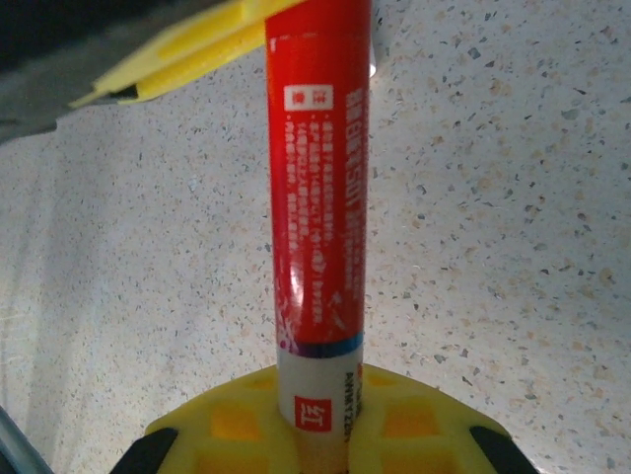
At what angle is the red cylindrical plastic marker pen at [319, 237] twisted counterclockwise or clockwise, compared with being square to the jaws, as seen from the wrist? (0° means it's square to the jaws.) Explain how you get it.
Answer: Ends: upper [317, 0]; lower [322, 473]
Axis, lower to upper (right, down, forward): (-0.01, -0.97, -0.26)
Fingers: (0.01, -0.43, 0.90)
Result: 0 degrees.
